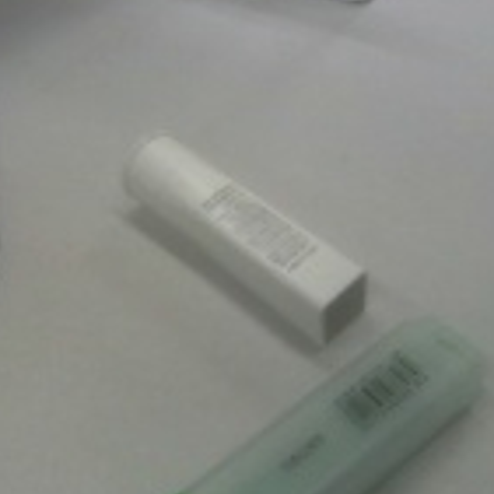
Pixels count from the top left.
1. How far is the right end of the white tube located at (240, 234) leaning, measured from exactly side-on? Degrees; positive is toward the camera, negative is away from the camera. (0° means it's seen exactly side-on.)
31
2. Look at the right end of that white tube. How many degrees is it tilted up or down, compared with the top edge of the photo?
36 deg down
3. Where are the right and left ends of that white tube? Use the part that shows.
(353, 315) and (133, 156)
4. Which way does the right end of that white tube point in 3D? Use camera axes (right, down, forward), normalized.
x=0.71, y=0.51, z=-0.49
